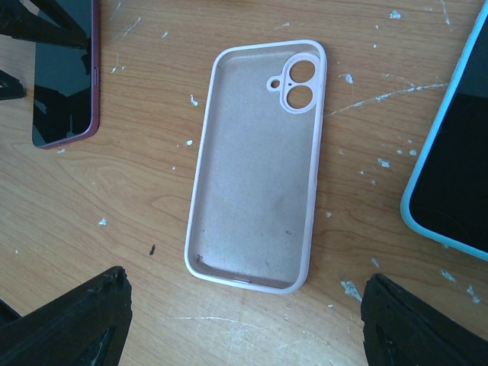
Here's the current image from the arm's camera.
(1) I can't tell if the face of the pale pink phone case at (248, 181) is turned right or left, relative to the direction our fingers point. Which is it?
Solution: left
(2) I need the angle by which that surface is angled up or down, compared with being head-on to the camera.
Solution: 12° up
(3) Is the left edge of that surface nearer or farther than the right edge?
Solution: farther
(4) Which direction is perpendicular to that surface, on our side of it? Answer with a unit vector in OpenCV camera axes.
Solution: (-0.37, -0.18, -0.91)
